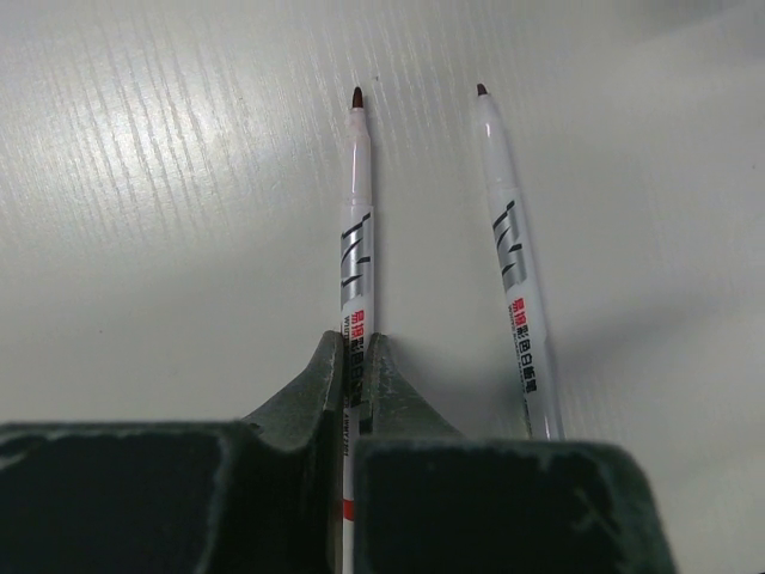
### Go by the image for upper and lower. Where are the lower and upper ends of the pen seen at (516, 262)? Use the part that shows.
(548, 440) and (483, 83)

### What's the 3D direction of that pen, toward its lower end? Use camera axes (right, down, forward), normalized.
[0.20, 0.98, 0.07]

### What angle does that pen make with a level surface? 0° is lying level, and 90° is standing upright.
1 degree

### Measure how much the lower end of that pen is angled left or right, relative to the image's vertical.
10 degrees right

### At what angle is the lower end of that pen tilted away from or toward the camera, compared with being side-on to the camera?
5 degrees away from the camera

